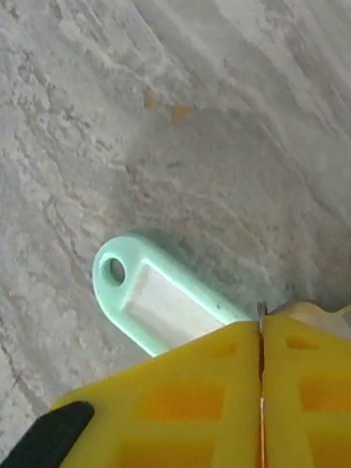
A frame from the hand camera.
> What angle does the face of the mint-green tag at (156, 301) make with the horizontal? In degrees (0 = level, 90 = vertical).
4 degrees
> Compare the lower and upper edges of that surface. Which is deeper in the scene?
the lower edge
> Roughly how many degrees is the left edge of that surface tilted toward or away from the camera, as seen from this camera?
24 degrees away from the camera
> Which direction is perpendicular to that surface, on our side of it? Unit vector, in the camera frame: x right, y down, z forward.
[-0.36, 0.25, -0.90]
